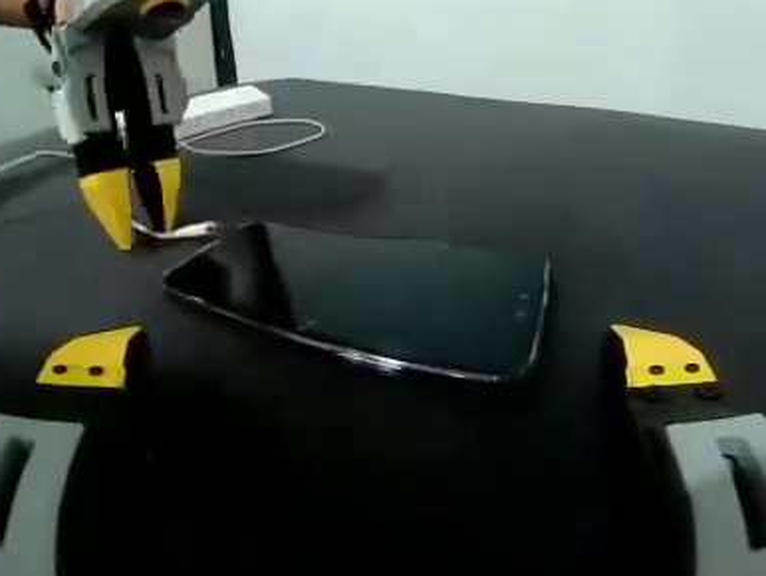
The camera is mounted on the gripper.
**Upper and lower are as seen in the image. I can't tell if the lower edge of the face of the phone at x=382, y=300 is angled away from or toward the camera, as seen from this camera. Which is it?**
Toward.

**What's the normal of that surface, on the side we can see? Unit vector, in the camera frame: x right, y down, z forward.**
(-0.07, -0.83, -0.55)

